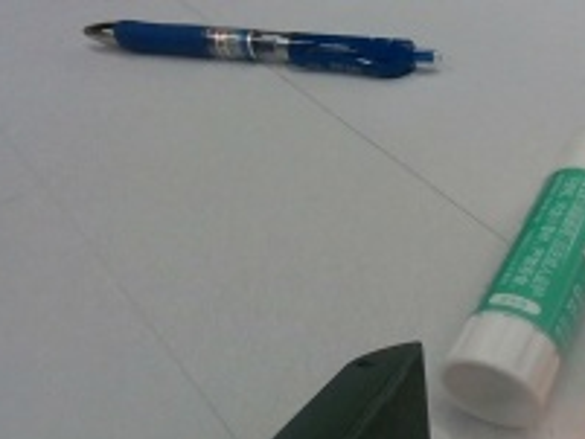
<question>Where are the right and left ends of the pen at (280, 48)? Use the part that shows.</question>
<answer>(438, 62) and (86, 31)</answer>
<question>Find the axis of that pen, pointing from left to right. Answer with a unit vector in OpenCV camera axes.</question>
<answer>x=0.87, y=0.06, z=-0.49</answer>
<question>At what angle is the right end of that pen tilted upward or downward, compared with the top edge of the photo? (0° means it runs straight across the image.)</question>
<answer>5 degrees down</answer>
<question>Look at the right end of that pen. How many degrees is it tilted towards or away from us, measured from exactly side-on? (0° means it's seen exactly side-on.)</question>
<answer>31 degrees towards</answer>
